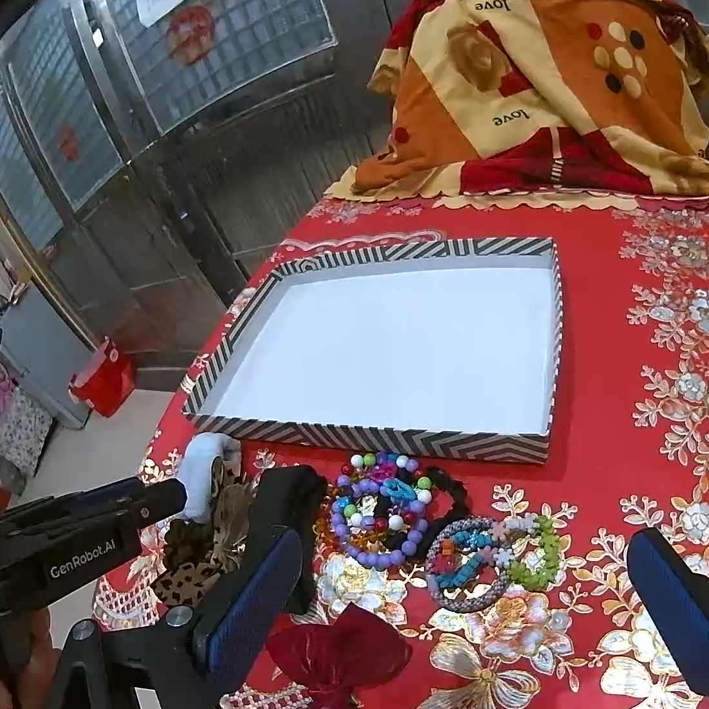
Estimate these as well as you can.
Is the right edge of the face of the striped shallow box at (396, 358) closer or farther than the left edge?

Closer

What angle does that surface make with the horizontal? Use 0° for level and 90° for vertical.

0 deg

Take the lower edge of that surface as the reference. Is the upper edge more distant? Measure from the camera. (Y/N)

Y

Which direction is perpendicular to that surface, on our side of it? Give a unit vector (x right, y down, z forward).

[-0.37, -0.66, -0.65]

